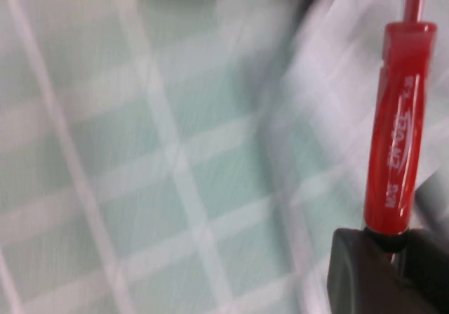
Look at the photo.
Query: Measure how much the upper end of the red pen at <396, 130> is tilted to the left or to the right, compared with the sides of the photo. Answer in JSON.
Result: {"direction": "right", "degrees": 7}
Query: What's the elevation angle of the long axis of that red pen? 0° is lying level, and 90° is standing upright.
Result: 16 degrees.
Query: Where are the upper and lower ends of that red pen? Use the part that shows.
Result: <412, 0> and <382, 251>
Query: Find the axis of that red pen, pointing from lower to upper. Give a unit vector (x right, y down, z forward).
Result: (0.02, -0.98, -0.19)
